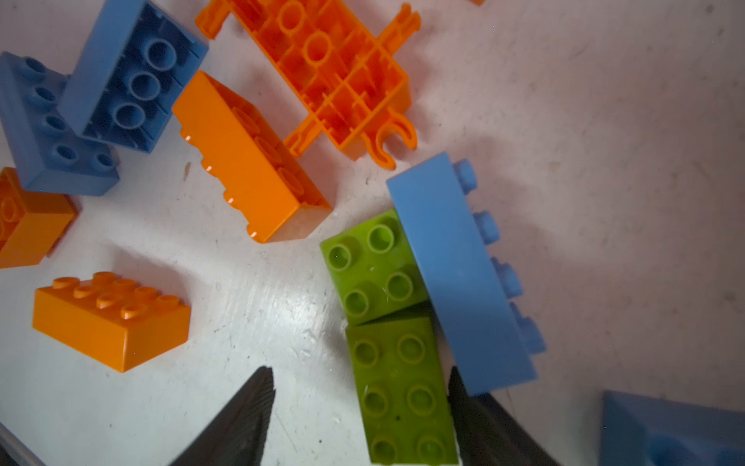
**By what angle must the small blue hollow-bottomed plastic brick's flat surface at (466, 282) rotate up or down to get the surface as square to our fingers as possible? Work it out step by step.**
Normal (right, down, forward): x=-0.21, y=0.03, z=-0.98
Fingers: x=-0.06, y=-0.45, z=0.89
Result: turn it 25 degrees down

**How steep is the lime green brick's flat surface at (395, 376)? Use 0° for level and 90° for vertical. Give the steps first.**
Normal (right, down, forward): x=-0.18, y=0.00, z=-0.98
Up: x=-0.22, y=0.04, z=-0.97
Result: 3 degrees

